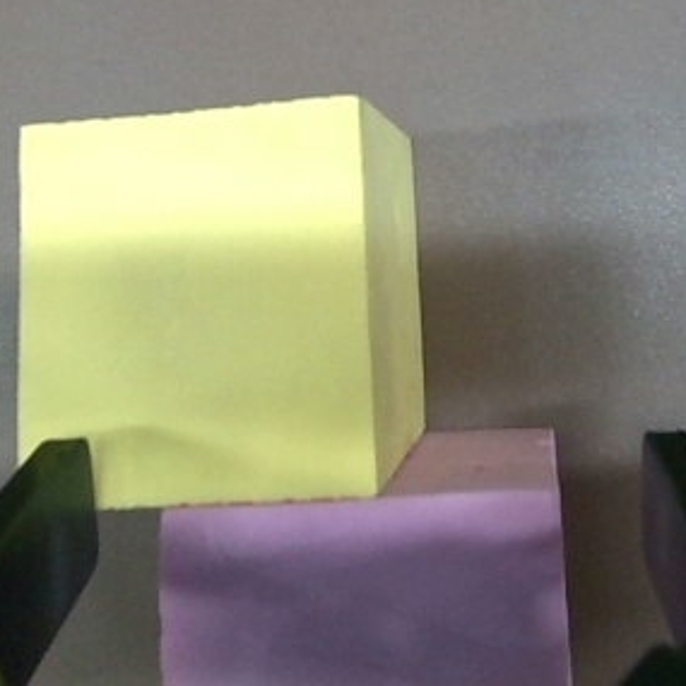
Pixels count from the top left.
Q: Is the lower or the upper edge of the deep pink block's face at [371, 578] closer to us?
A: Upper
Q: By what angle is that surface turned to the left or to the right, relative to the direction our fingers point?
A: Left by 7 degrees
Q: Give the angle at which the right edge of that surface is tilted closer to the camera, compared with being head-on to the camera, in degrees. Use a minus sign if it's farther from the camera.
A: 10
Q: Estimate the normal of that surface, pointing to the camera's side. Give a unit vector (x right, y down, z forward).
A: (-0.20, 0.09, -0.97)
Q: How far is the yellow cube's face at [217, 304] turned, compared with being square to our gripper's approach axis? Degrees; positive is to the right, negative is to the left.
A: -5
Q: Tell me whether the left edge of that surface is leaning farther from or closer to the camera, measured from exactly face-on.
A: Farther
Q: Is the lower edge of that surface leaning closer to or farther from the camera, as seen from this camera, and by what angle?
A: Farther by 4 degrees
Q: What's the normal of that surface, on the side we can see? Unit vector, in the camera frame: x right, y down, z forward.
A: (-0.17, 0.12, -0.98)
